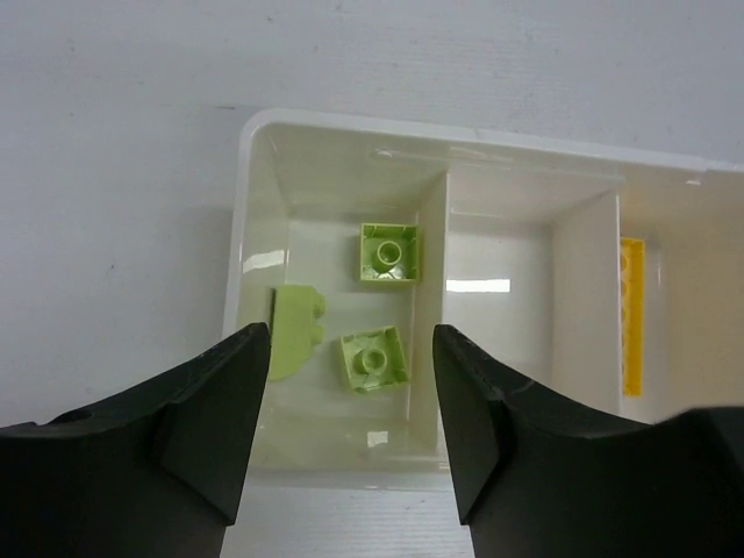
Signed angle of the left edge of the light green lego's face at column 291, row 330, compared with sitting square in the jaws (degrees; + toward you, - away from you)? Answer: 6
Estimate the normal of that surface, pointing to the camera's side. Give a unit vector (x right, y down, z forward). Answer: [0.10, -0.13, -0.99]
